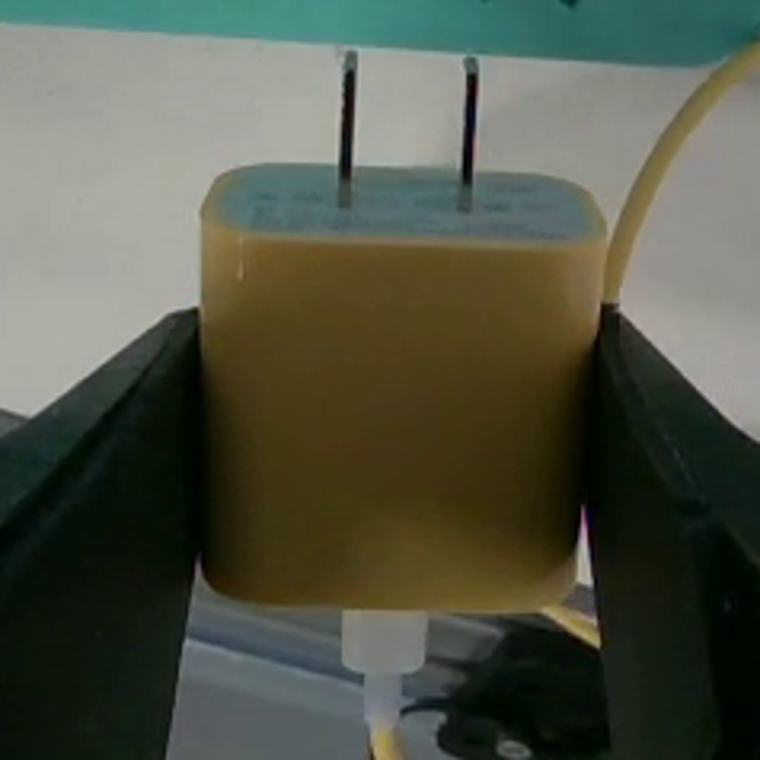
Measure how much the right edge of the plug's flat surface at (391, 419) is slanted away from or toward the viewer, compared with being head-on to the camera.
Toward by 1 degree
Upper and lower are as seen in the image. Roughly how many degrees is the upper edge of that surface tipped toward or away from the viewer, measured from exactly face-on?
Toward by 23 degrees
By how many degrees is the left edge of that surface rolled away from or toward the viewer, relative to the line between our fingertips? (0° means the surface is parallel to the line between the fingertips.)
Toward by 2 degrees
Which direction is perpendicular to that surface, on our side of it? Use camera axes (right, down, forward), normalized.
[-0.03, 0.35, -0.93]
